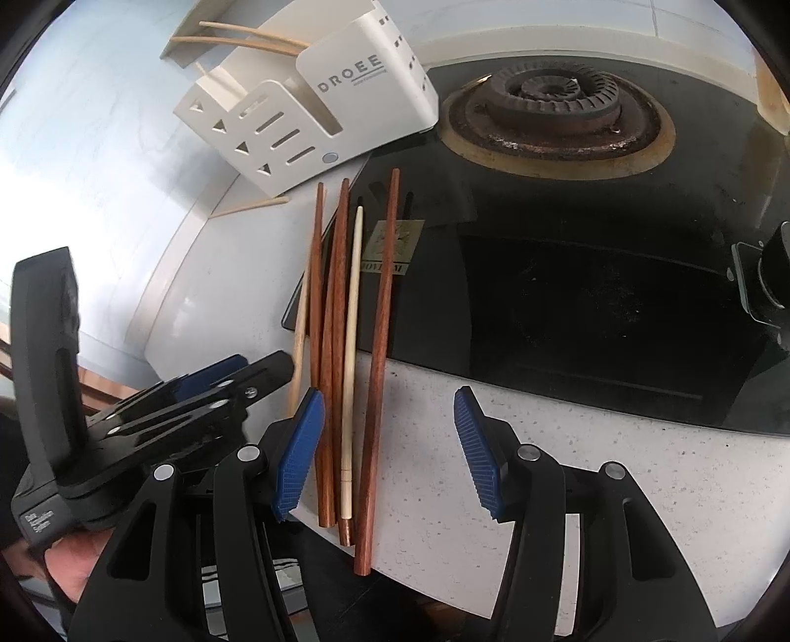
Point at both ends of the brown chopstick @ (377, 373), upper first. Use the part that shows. (397, 168) and (361, 575)
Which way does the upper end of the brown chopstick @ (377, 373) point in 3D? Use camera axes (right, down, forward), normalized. x=0.07, y=-0.93, z=0.36
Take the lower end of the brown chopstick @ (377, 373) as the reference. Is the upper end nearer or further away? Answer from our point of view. Further away.
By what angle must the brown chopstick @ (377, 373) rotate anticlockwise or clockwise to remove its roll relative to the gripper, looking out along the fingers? Turn it anticlockwise by 5°.
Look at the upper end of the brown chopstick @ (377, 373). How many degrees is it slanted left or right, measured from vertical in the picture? Right by 5°.
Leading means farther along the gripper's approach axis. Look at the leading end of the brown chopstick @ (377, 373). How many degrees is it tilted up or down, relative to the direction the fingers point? Up by 55°.
